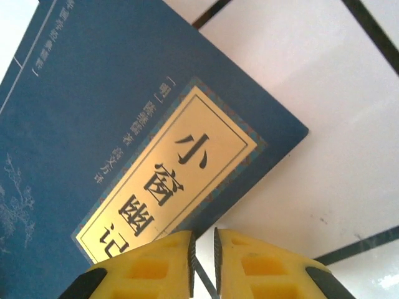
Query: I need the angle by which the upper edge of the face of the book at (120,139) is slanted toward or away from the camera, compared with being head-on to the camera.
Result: Toward by 4°
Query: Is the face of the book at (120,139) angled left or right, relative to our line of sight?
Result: Left
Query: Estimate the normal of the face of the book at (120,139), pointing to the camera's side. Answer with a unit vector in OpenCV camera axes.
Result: x=-0.34, y=0.08, z=-0.93
